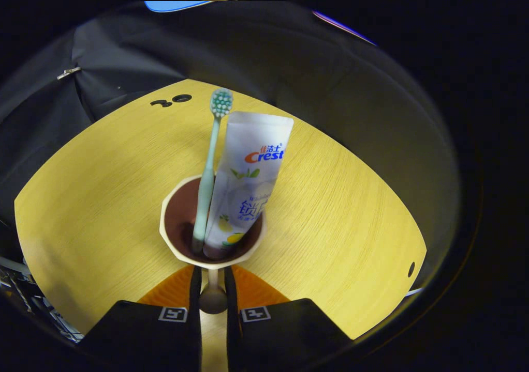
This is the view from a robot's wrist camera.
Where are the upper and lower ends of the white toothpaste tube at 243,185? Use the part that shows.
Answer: 266,111 and 214,258
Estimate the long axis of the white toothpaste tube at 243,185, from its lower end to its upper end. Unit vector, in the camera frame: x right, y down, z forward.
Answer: [0.33, -0.84, -0.44]
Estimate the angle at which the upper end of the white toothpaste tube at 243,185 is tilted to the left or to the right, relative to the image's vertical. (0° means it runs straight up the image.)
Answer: right by 20 deg
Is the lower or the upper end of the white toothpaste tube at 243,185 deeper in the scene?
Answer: lower
